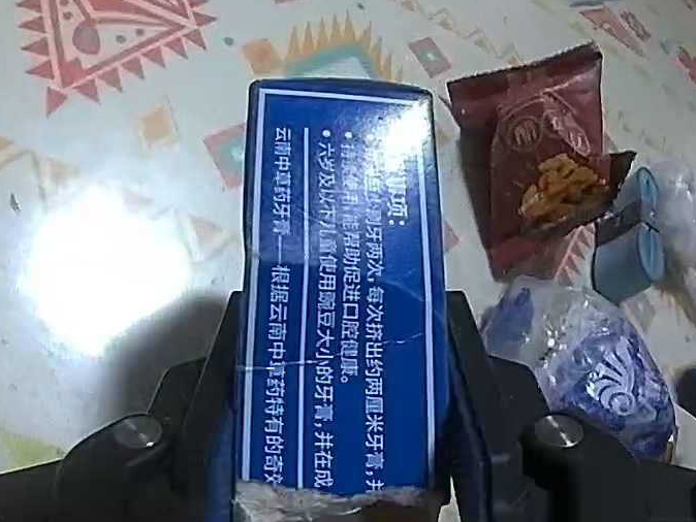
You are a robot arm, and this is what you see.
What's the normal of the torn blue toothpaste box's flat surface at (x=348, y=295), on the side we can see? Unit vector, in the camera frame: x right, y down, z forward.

[0.15, -0.34, -0.93]

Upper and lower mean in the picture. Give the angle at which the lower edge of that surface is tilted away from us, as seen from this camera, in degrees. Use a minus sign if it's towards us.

-17

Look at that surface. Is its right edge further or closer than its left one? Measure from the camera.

Further.

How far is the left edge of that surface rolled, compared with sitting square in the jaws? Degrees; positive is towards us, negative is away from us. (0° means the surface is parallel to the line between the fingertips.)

8

